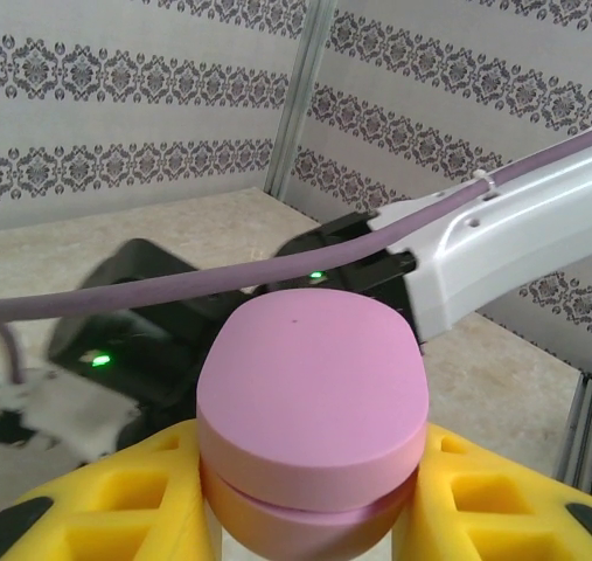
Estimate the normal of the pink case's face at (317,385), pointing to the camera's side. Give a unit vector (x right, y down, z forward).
(0.02, -0.86, -0.51)
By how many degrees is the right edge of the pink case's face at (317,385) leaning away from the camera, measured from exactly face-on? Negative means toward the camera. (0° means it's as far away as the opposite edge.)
4
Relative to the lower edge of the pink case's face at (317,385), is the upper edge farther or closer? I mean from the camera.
Farther.
